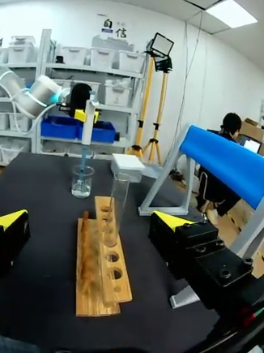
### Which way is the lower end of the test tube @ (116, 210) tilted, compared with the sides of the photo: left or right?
Left

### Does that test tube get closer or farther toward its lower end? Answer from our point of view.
Farther

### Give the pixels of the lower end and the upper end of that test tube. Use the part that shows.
(106, 246) and (124, 173)

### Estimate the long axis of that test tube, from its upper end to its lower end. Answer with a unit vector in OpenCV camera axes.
x=-0.19, y=0.87, z=0.45

